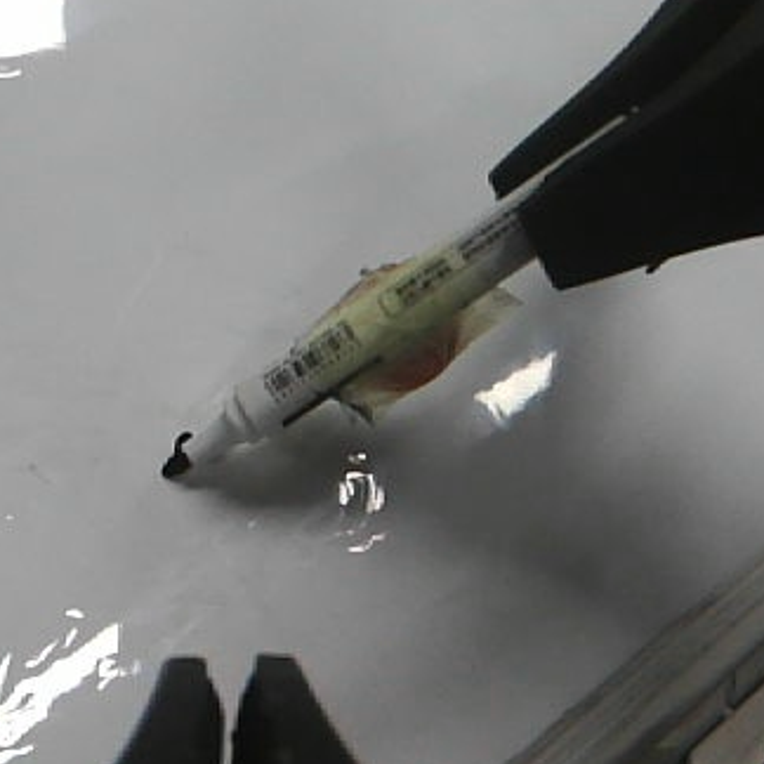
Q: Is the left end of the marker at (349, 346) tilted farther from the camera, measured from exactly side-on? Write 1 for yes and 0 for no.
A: 1
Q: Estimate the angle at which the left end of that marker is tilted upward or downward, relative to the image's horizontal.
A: Down by 35°
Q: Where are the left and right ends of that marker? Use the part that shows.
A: (163, 474) and (545, 210)
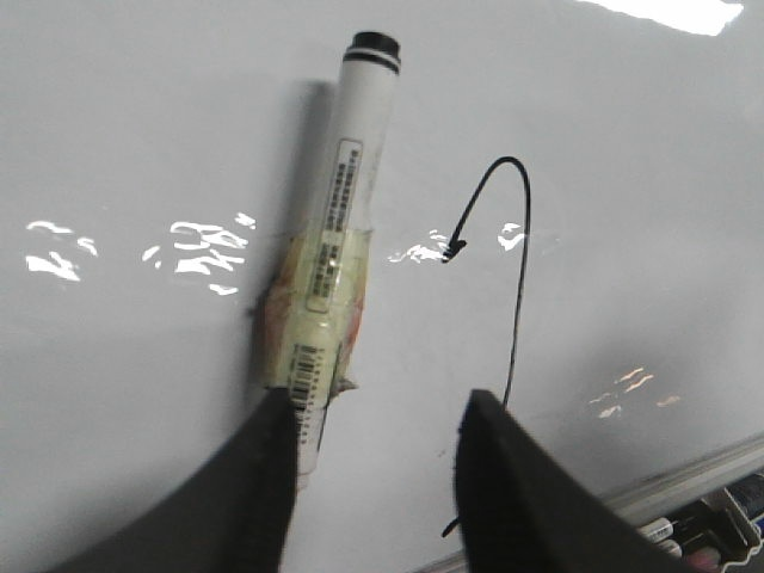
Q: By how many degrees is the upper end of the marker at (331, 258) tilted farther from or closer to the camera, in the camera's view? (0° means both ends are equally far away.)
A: Farther by 4°
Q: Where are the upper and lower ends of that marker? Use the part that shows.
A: (370, 31) and (290, 486)
